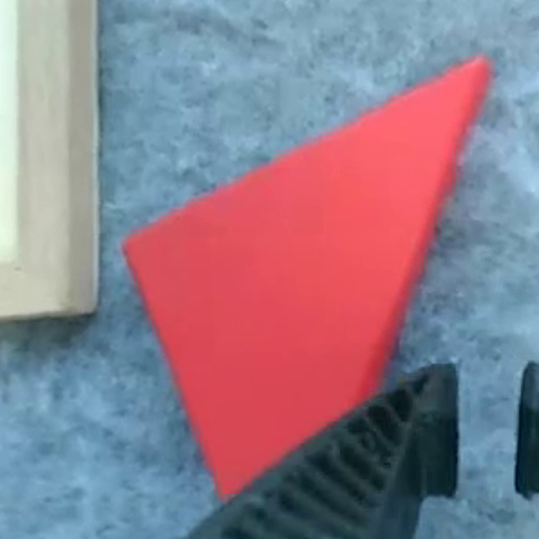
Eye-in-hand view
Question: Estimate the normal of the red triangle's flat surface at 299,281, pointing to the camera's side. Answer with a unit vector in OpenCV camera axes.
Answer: (-0.35, -0.14, -0.93)

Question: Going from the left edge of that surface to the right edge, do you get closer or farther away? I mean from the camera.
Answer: closer

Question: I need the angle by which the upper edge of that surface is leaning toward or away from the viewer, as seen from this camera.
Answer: 7 degrees away

